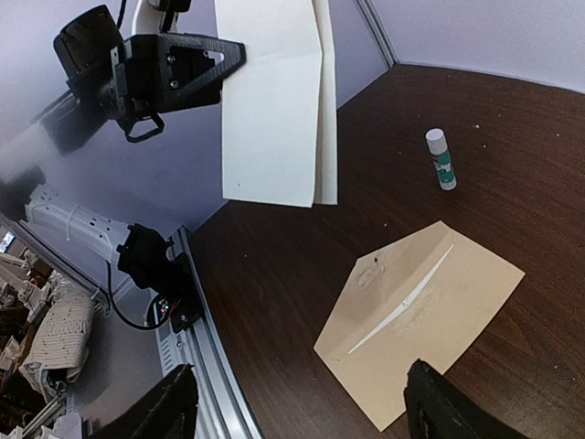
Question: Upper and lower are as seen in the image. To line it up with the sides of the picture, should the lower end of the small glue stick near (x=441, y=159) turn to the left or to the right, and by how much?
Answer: Turn it left by 15 degrees

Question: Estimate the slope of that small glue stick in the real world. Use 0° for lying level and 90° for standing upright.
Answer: 89 degrees

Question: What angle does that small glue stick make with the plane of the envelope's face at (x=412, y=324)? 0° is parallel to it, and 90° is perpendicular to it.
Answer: 88 degrees

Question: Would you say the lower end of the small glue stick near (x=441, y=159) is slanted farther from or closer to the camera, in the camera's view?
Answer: Farther

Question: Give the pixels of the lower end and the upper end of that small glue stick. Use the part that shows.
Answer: (x=449, y=190) and (x=432, y=129)

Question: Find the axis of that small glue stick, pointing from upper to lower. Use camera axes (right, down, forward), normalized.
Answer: (0.50, 0.64, 0.59)

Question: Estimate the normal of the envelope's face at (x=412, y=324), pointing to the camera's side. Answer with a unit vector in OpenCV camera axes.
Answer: (-0.49, -0.62, -0.61)

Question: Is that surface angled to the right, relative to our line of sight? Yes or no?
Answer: No

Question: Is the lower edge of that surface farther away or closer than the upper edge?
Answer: Closer

